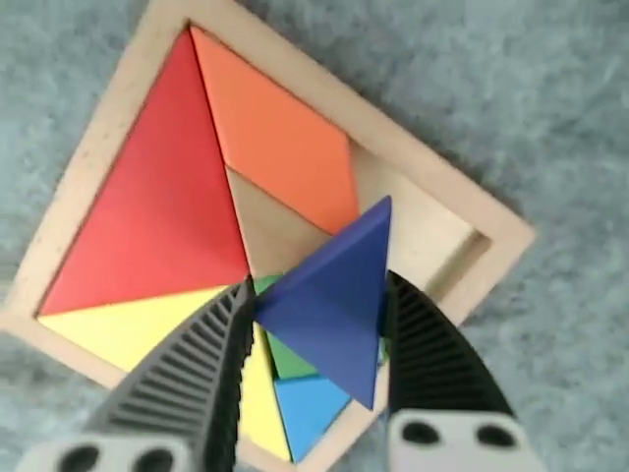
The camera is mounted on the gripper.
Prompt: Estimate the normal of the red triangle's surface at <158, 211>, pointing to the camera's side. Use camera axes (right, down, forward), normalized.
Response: x=-0.01, y=0.30, z=-0.95

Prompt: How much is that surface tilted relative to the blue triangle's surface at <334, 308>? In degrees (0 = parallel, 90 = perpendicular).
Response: 9°

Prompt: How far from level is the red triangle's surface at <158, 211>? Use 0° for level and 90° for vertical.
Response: 0°

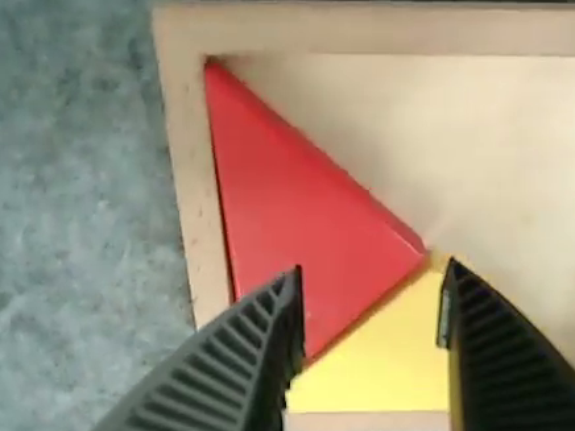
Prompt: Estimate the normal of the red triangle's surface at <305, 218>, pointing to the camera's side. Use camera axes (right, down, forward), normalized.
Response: x=-0.12, y=0.44, z=-0.89

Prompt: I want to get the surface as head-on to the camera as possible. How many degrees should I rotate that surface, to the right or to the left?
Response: Turn it right by 6°

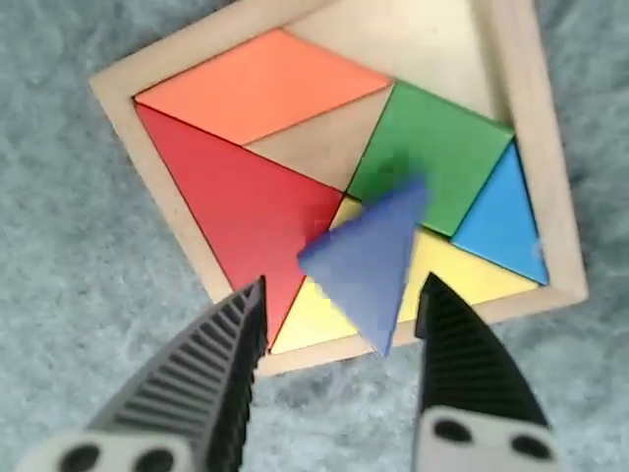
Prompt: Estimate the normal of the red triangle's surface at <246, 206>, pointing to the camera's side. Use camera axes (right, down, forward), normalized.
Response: x=-0.13, y=0.43, z=-0.89

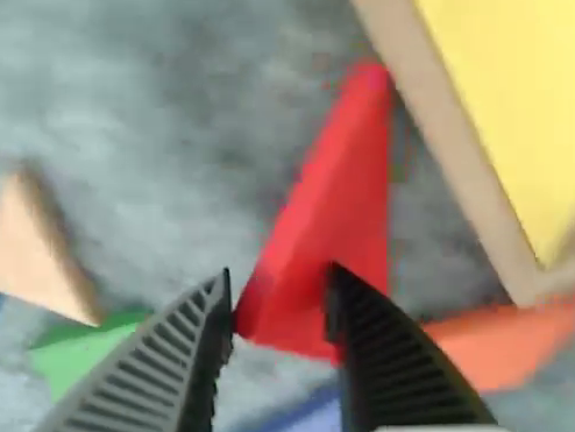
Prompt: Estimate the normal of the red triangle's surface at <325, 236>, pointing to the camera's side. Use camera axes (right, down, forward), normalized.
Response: x=0.69, y=0.35, z=-0.63

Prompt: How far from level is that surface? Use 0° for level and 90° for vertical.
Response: 42°

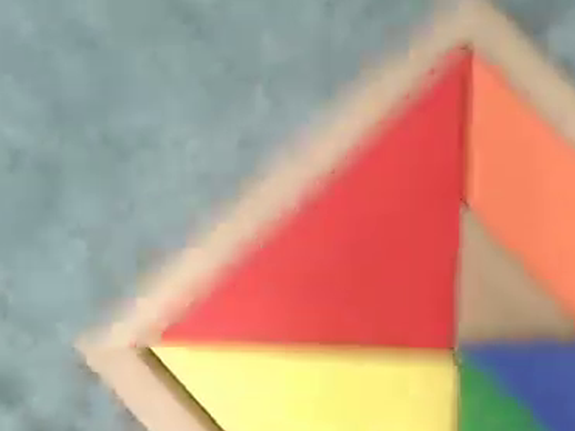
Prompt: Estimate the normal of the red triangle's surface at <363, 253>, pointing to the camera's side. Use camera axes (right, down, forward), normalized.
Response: x=-0.30, y=-0.23, z=-0.93

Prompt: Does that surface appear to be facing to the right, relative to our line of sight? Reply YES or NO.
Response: NO

